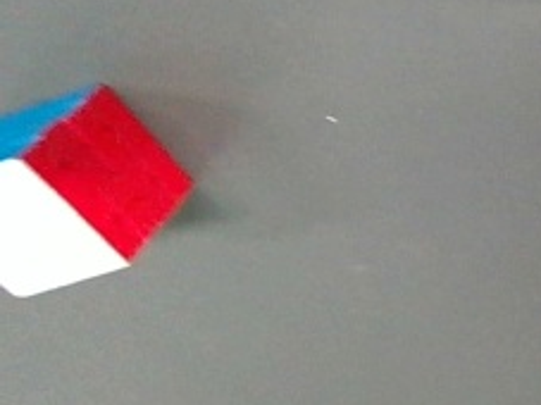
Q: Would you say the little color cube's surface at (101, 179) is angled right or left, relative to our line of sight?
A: Right
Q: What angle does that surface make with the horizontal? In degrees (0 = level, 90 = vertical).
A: 89°
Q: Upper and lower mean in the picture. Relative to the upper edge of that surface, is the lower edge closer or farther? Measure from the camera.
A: Closer
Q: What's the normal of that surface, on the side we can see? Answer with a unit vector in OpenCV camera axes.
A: x=0.72, y=-0.25, z=-0.64
